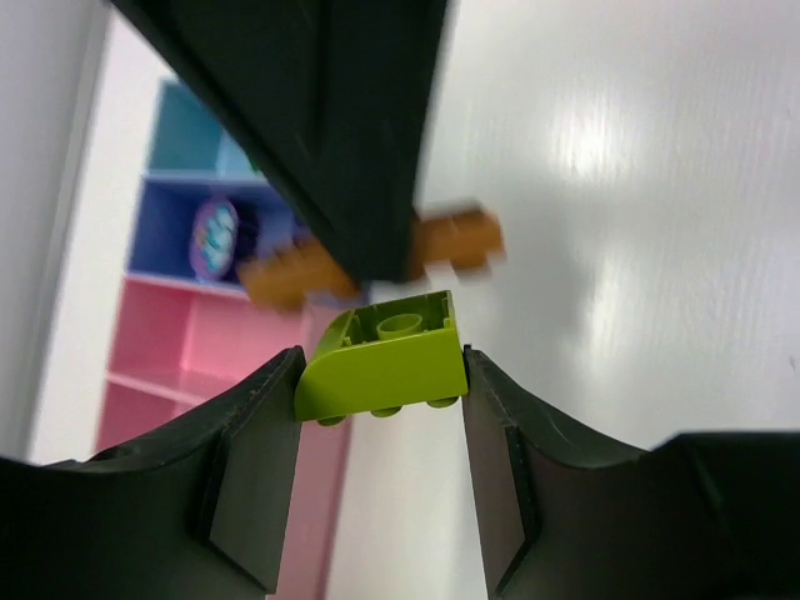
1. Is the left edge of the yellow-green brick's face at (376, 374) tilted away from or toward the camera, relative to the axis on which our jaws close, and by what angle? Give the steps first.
Normal (right, down, forward): [-0.06, 0.33, -0.94]
Line between the fingertips: [1.00, -0.01, -0.01]
Result: 3° away from the camera
